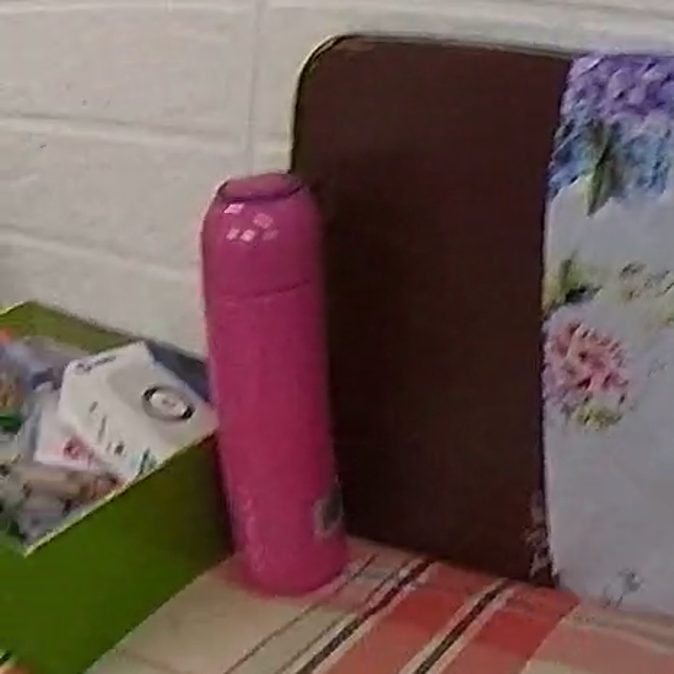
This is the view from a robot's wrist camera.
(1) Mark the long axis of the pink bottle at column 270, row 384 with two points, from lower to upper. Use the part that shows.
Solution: column 293, row 594 and column 269, row 173
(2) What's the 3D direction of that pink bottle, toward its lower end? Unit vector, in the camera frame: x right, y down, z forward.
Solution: x=0.03, y=0.94, z=0.35
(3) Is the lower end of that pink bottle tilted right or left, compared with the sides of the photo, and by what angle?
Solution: right by 3°
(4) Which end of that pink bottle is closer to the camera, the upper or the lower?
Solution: upper
